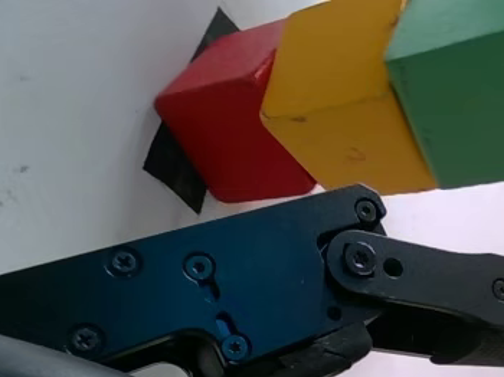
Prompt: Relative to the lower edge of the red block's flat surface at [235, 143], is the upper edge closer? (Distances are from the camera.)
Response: Yes.

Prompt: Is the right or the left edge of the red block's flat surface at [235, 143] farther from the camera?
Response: The left edge.

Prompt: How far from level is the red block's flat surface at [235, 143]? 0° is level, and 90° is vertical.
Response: 88 deg.

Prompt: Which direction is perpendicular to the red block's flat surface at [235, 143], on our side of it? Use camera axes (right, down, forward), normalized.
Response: (-0.41, 0.62, -0.67)

